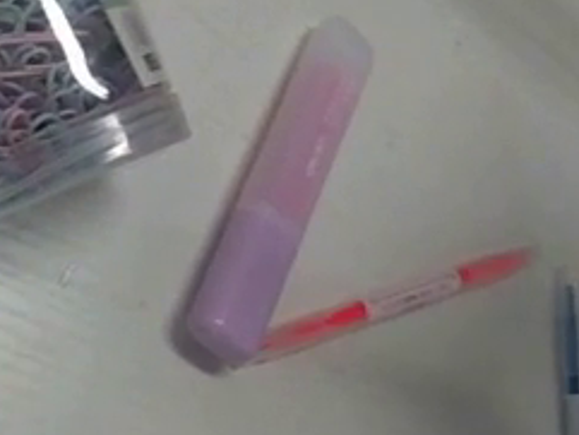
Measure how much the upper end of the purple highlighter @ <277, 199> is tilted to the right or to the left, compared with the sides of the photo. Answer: right by 22 degrees
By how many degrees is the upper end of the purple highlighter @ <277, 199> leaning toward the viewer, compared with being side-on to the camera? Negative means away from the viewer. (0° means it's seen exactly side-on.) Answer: -33
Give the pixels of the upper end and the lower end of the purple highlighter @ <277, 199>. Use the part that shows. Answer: <349, 22> and <213, 358>
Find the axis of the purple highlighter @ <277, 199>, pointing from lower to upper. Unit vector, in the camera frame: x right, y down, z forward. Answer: (0.32, -0.79, 0.52)
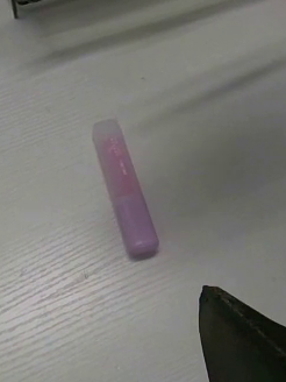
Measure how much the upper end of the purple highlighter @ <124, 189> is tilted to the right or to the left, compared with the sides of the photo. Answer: left by 17 degrees
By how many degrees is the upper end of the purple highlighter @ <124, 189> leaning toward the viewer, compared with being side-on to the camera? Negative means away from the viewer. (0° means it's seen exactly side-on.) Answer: -26
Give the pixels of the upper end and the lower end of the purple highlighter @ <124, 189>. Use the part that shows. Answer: <102, 120> and <145, 257>
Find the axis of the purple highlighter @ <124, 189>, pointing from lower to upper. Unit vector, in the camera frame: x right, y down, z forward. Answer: (-0.29, -0.86, 0.42)
